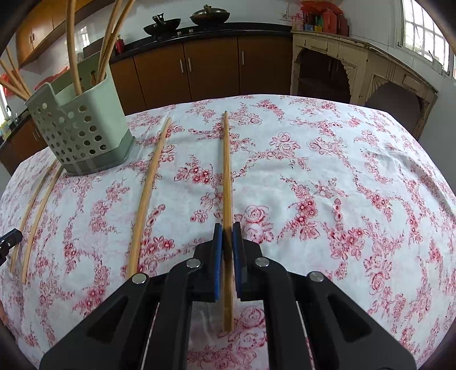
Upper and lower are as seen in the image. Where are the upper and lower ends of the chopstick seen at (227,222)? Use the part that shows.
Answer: (226,111) and (228,331)
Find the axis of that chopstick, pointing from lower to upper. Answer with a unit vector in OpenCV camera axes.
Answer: [-0.01, -0.76, 0.65]
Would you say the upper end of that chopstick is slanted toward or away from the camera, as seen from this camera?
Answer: away
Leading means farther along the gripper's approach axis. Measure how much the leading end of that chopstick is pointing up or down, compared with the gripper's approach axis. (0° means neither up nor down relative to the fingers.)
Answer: 35 deg up
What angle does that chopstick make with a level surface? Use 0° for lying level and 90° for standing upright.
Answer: 0 deg
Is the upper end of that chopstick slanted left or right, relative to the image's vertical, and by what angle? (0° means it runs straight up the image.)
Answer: 1 deg left
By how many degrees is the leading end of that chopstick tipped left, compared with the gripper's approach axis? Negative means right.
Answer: 1
